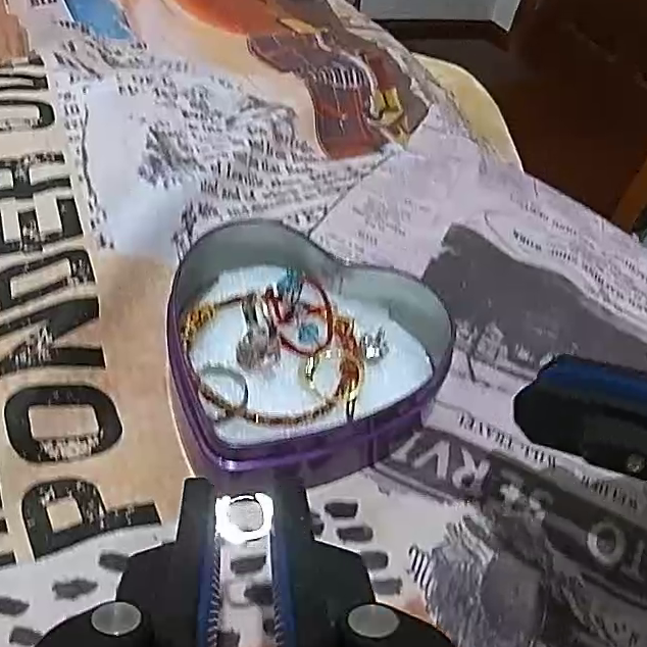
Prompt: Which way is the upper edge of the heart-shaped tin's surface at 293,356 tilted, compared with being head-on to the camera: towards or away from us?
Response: away

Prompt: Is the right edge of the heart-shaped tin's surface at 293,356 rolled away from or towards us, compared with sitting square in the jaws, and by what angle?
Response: away by 3°

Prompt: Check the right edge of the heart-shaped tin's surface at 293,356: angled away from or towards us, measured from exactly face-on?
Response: away

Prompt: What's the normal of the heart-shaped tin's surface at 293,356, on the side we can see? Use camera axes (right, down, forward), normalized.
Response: x=0.16, y=-0.69, z=-0.71

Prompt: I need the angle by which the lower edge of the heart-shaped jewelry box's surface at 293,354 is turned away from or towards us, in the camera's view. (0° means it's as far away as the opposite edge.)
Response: towards by 41°

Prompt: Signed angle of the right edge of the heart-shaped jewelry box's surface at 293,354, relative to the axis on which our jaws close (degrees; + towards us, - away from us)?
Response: -3

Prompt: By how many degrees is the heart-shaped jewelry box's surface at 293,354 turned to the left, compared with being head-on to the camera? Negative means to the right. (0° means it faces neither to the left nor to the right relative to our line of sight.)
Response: -9

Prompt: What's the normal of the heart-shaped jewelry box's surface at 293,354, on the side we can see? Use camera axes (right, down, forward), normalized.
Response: x=0.15, y=-0.69, z=-0.71

